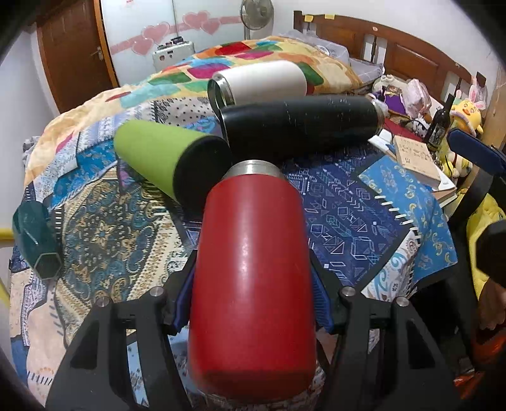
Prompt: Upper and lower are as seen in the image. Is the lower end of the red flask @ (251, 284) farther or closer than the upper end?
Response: Closer

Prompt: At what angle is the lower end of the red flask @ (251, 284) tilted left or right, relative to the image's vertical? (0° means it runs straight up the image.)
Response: 0 deg

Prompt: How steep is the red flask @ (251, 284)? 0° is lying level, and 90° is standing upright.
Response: 1 deg

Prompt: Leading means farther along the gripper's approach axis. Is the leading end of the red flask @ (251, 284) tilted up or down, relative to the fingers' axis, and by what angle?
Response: 38 deg up

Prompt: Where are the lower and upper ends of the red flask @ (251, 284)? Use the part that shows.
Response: (252, 403) and (251, 160)

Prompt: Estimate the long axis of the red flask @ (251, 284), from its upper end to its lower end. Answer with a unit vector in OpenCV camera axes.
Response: [0.00, 0.81, -0.59]

